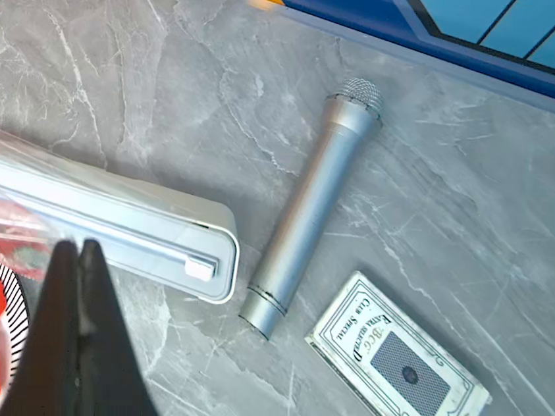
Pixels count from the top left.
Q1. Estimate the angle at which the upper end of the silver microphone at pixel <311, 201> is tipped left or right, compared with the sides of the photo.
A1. 24 deg right

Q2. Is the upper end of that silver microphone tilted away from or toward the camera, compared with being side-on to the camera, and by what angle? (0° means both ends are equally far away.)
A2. 22 deg away

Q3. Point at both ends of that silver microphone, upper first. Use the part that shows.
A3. <364, 79> and <255, 329>

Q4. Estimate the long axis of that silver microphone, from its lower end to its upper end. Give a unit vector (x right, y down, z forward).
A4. [0.46, -0.83, 0.31]

